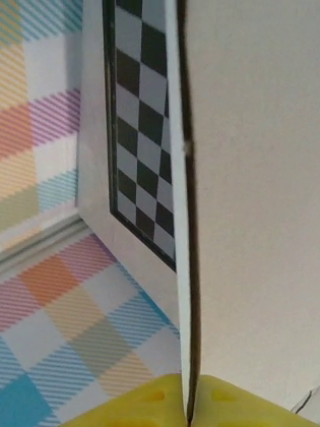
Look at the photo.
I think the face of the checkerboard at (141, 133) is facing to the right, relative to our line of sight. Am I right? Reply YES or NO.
NO
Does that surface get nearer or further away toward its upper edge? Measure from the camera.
Nearer.
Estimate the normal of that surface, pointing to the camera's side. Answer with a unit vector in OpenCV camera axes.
(-0.74, 0.44, -0.51)
